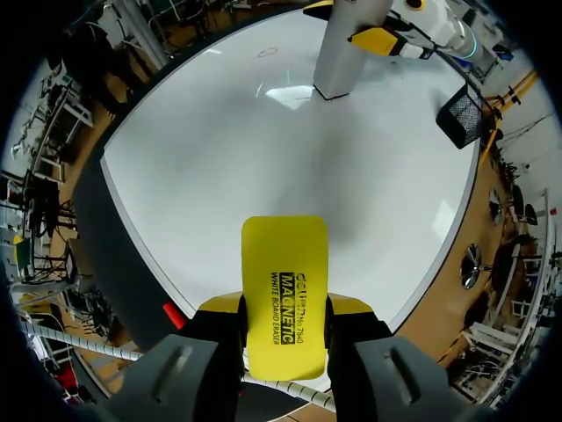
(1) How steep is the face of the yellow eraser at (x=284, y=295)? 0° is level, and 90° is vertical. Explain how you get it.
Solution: Normal (right, down, forward): [0.04, -0.28, -0.96]
Up: [-0.06, -0.16, -0.99]
Result: 9°
